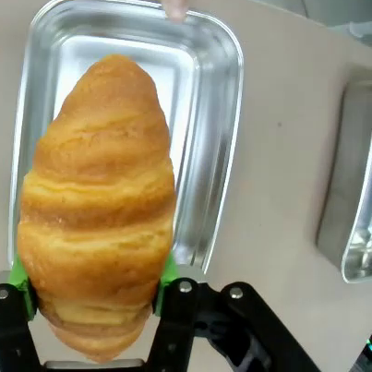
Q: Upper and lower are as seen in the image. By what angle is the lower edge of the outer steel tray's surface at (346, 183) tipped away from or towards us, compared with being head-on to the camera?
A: 7° towards
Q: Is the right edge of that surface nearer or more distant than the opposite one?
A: Nearer
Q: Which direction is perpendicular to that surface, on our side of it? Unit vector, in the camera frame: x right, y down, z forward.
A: x=-0.98, y=-0.10, z=-0.20
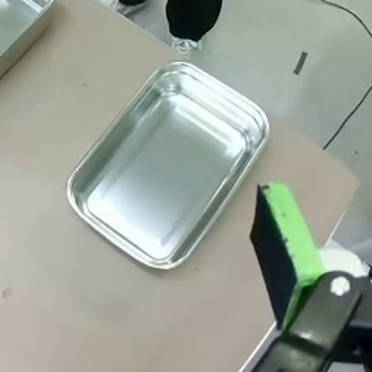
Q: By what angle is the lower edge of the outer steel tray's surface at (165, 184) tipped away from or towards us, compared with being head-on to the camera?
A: 15° towards
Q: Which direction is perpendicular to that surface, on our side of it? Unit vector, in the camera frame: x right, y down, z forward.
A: x=0.14, y=-0.25, z=-0.96
